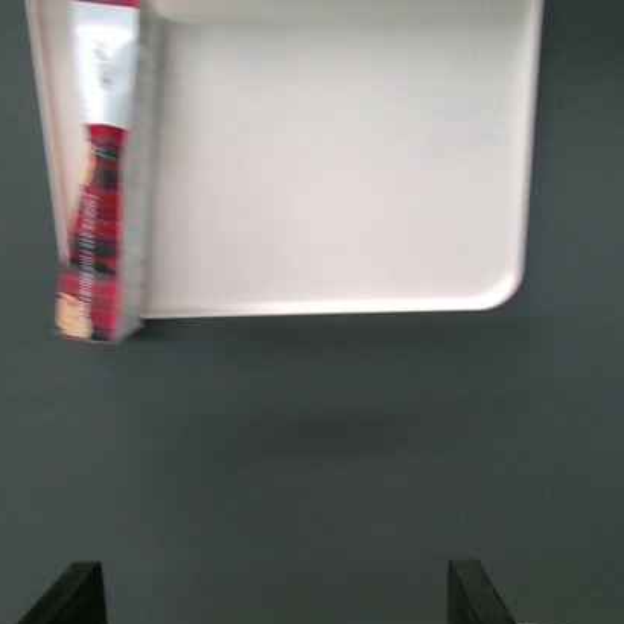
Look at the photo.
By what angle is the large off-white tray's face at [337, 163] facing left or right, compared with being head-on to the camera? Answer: right by 3°
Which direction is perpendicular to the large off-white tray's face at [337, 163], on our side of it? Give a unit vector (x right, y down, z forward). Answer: (0.01, 0.18, -0.98)
